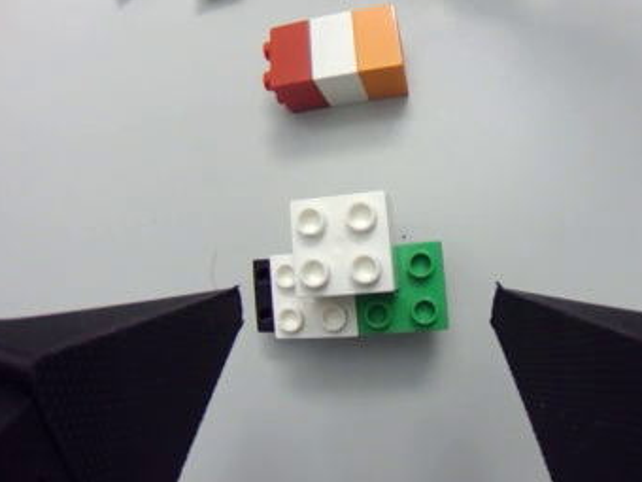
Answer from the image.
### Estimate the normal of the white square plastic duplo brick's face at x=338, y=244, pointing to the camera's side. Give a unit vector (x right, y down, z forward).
(-0.27, -0.09, -0.96)

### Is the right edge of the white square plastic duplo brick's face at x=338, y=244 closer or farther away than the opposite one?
Closer

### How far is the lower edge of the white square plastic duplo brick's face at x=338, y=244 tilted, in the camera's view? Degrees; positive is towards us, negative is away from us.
5

